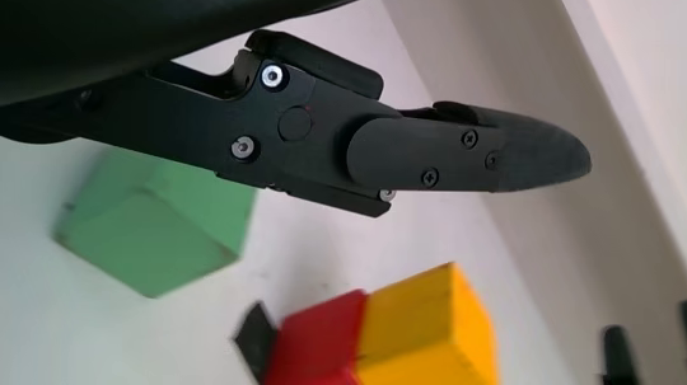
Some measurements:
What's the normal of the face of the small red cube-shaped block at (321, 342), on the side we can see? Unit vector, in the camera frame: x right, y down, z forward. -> (-0.59, -0.65, -0.48)
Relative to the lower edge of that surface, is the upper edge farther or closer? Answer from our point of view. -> farther
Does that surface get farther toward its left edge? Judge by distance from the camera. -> yes
